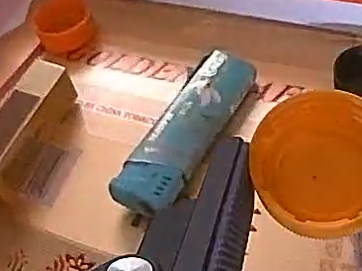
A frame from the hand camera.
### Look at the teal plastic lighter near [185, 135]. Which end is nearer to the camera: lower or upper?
lower

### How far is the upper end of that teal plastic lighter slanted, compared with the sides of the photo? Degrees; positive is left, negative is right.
-36

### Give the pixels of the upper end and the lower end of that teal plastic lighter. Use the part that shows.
[242, 57] and [129, 213]

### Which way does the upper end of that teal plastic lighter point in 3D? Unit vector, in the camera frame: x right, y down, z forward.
x=0.51, y=-0.70, z=0.50

